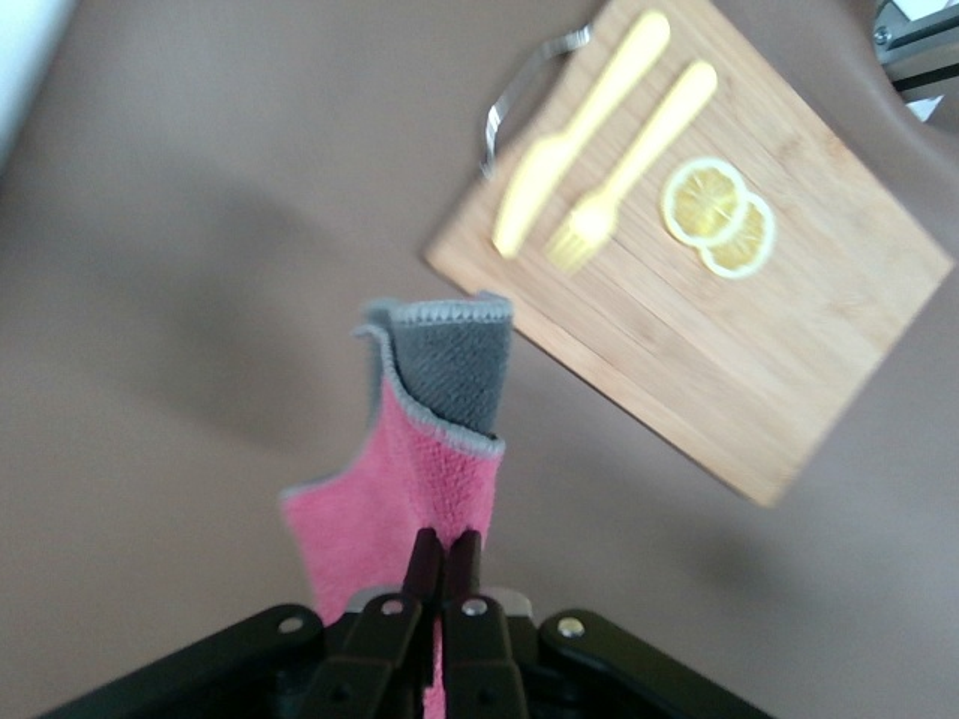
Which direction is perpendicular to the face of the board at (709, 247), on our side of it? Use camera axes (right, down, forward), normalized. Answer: (0.22, 0.23, -0.95)
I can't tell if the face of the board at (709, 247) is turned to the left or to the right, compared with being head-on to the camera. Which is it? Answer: Right
